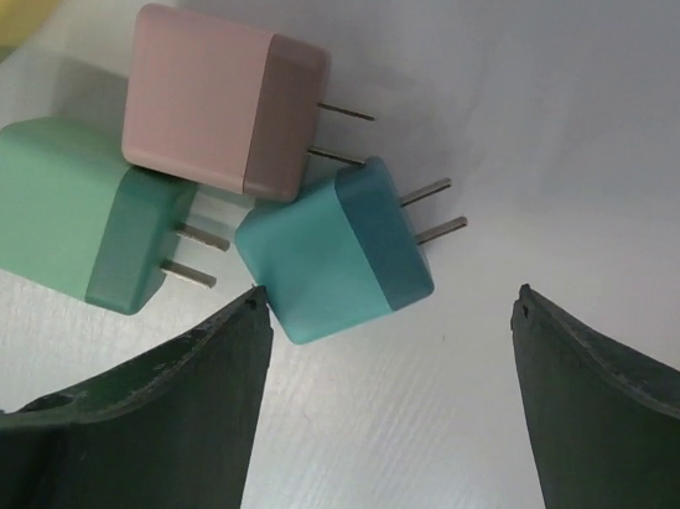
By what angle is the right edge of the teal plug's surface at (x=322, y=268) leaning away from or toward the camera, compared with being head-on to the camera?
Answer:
10 deg toward the camera
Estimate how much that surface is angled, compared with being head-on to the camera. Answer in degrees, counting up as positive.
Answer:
-24
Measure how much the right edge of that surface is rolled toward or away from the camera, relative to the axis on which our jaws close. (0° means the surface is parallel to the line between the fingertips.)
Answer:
2 deg toward the camera
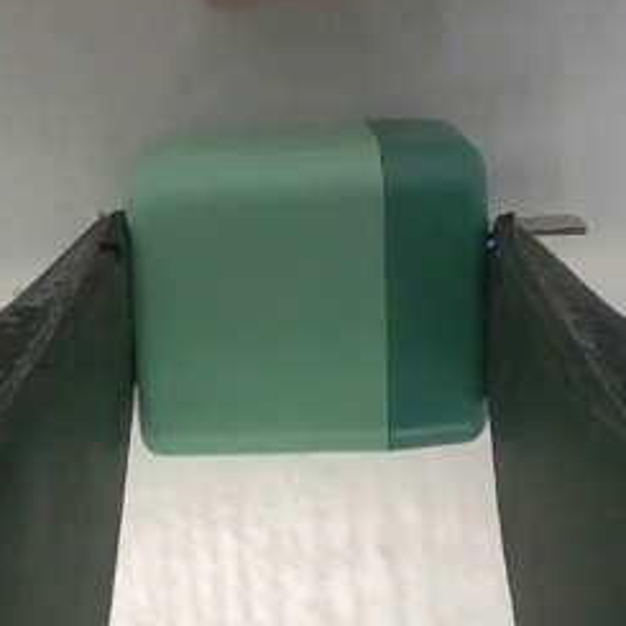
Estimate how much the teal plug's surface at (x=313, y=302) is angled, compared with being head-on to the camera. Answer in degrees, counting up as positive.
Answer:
-17
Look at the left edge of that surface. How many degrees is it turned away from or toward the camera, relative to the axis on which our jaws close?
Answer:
4 deg toward the camera
